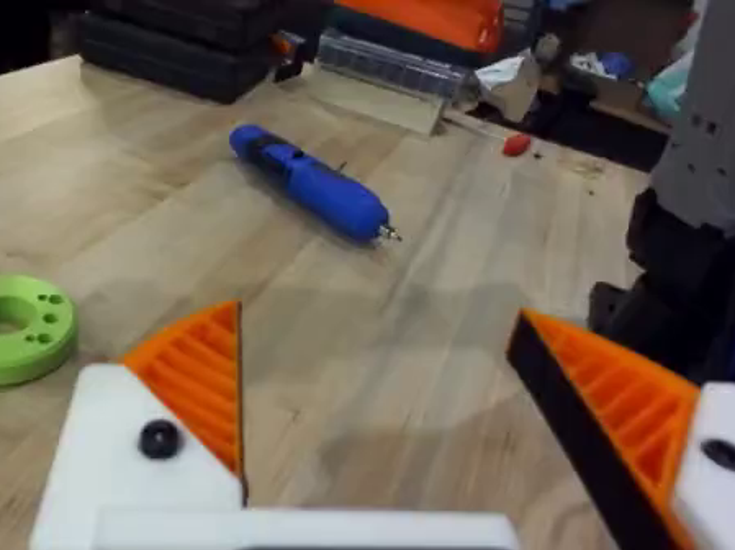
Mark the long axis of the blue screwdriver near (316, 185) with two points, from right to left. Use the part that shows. (397, 243) and (235, 127)
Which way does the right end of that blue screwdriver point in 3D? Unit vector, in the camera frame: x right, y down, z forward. (0.70, 0.56, -0.45)
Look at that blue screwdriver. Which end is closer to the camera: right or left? right
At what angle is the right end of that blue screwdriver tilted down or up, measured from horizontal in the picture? 35 degrees down
